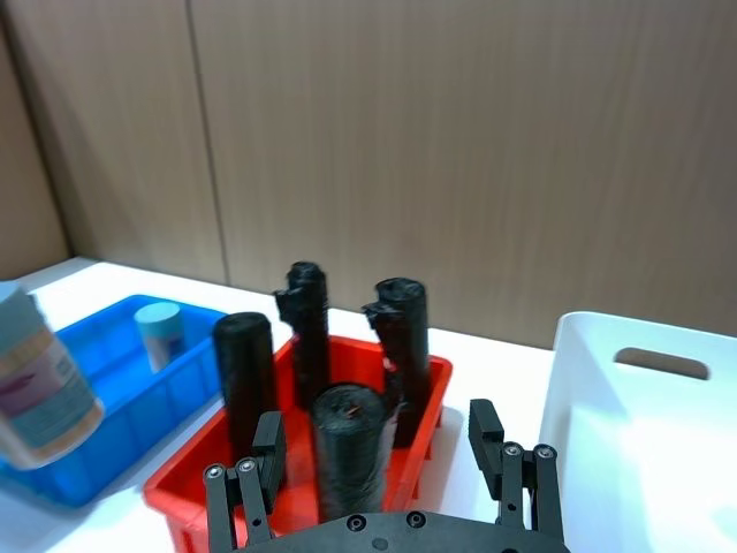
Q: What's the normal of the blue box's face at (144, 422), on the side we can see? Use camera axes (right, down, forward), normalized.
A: x=0.92, y=0.22, z=-0.31
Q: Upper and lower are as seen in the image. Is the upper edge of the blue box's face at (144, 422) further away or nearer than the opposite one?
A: Nearer.
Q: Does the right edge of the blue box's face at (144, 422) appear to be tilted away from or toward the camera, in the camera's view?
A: Away from the camera.
